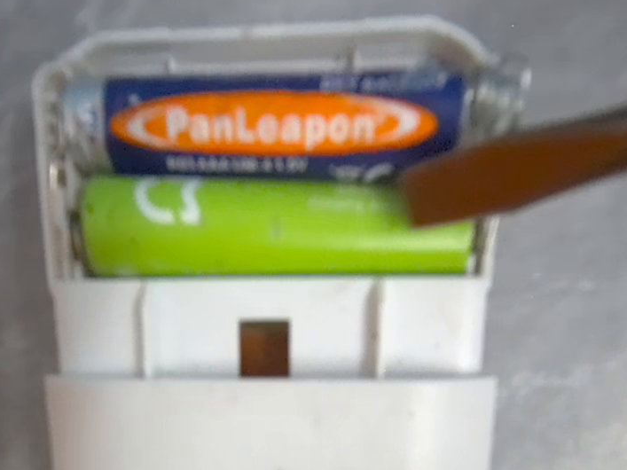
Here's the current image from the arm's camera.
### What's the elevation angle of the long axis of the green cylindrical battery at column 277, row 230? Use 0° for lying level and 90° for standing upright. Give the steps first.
Ends: right column 474, row 238; left column 80, row 223
Axis, left to right (right, down, forward): [1.00, 0.04, 0.03]
Up: [-0.04, -0.12, -0.99]
Result: 4 degrees

